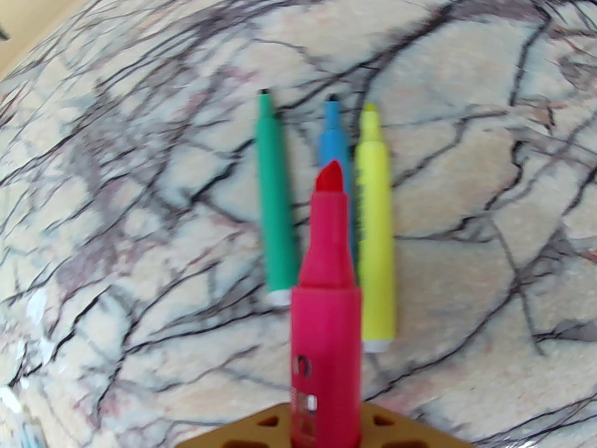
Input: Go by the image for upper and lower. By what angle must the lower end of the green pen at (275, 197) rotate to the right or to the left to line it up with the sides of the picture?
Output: turn it 5 degrees to the left
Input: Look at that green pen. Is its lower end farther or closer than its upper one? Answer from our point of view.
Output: closer
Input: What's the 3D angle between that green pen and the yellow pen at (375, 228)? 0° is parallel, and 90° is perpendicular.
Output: 7 degrees
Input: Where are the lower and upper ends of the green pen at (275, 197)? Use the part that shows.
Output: (286, 306) and (267, 89)
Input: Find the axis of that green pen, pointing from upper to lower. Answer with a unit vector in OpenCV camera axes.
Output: x=0.11, y=0.95, z=-0.30
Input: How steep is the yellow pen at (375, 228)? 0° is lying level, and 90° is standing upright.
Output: 1 degree
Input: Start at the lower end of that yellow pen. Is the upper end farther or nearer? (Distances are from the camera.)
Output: farther
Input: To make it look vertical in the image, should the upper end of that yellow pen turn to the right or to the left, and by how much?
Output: turn it 3 degrees to the right
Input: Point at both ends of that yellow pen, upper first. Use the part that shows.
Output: (368, 103) and (379, 352)
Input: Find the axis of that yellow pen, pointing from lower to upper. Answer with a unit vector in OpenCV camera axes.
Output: x=0.02, y=-0.96, z=0.28
